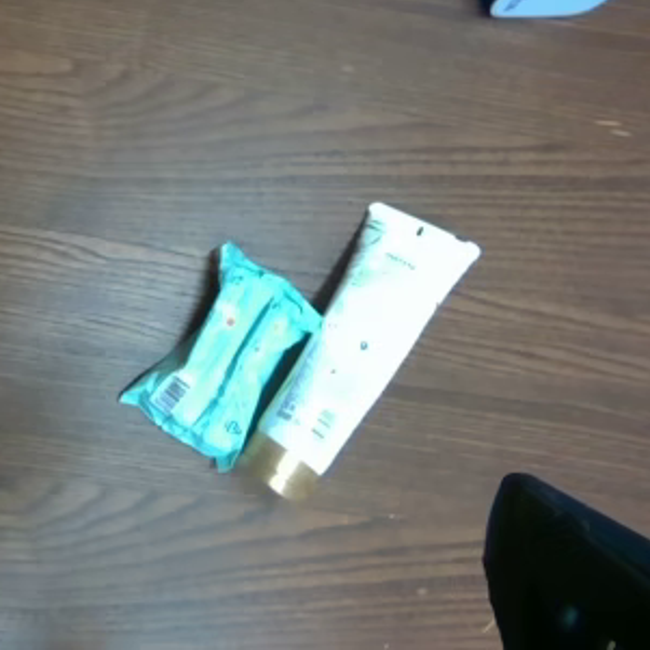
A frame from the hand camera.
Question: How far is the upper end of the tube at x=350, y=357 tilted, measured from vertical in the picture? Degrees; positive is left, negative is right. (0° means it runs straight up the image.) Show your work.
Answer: Ends: upper x=430, y=222; lower x=271, y=488
Result: -31

